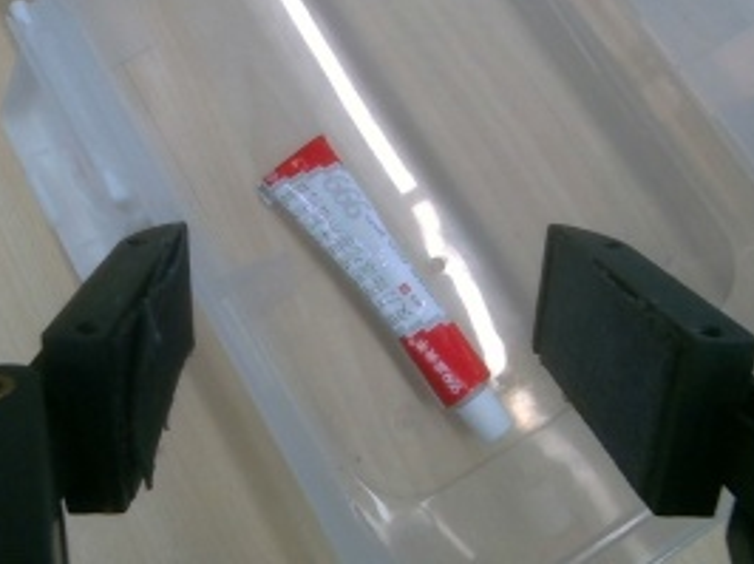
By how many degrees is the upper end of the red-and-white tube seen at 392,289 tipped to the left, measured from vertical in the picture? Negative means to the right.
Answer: 38
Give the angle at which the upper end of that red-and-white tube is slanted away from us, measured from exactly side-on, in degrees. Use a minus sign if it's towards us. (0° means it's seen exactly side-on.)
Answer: 4
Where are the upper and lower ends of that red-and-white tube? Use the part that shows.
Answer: 288,158 and 506,432
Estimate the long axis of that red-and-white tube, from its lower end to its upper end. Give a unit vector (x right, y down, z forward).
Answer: (-0.61, -0.78, 0.10)
